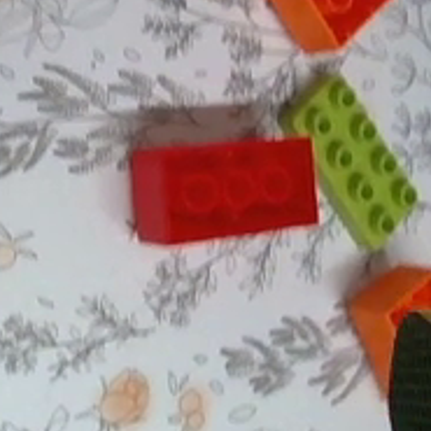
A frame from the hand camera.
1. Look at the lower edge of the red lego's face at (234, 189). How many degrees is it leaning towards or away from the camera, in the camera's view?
Away by 4 degrees
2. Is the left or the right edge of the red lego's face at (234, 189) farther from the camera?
Right
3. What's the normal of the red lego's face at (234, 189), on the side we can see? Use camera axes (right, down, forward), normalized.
x=0.59, y=0.07, z=-0.81
